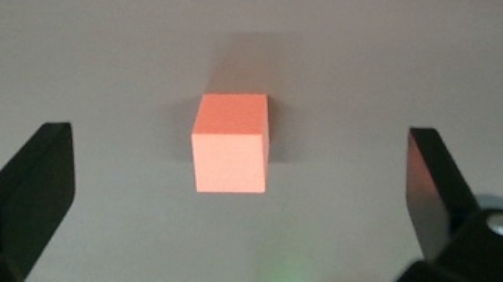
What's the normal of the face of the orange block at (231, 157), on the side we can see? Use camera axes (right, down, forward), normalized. (-0.06, 0.62, -0.78)
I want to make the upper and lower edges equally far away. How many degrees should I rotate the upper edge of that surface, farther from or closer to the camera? Turn it farther from the camera by 40 degrees.
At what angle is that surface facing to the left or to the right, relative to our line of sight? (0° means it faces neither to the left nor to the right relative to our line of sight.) To the left by 6 degrees.
